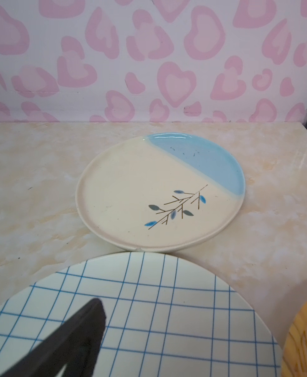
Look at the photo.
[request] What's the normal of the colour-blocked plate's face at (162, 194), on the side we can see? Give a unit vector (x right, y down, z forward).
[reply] [-0.15, -0.72, -0.67]
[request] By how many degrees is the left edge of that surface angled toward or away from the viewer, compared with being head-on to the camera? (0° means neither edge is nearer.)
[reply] Away by 10°.
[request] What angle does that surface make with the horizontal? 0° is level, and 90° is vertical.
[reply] 2°.
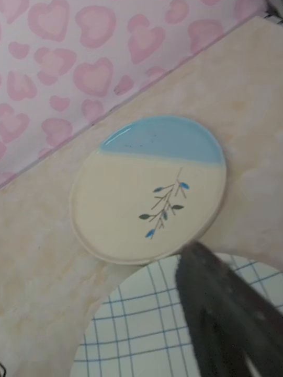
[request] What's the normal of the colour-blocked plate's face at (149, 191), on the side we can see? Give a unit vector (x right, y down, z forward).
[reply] [-0.47, -0.53, -0.70]
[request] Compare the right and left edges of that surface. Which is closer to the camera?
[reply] Right.
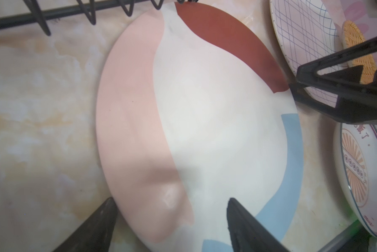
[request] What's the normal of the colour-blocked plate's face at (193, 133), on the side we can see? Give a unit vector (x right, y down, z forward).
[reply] [0.49, -0.18, -0.85]
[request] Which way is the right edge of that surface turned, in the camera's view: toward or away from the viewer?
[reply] Away.
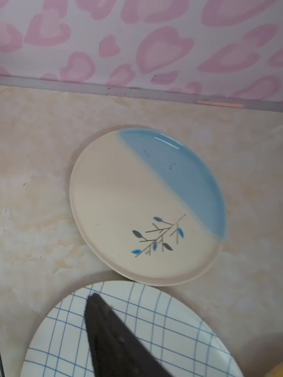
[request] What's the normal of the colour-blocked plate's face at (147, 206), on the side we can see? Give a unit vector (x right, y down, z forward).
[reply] [0.44, -0.30, -0.85]
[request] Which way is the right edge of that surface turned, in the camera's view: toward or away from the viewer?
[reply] Away.
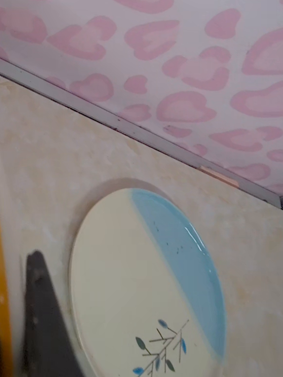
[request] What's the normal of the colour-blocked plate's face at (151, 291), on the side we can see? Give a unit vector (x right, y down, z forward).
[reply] [0.64, -0.19, -0.74]
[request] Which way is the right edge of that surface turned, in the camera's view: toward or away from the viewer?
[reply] Away.
